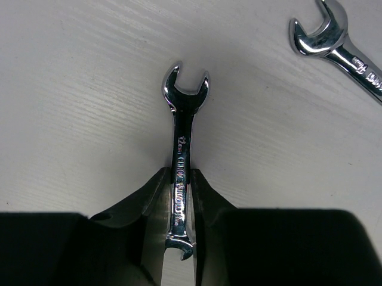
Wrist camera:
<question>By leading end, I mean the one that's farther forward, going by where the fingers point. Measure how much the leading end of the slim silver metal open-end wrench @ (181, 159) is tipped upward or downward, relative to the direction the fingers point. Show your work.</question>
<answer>Ends: upper (185, 62); lower (176, 260)
Axis, lower to upper (right, down, forward): [0.06, -0.92, -0.40]
Fingers: [0.00, -0.76, 0.65]
Result: upward by 64°</answer>
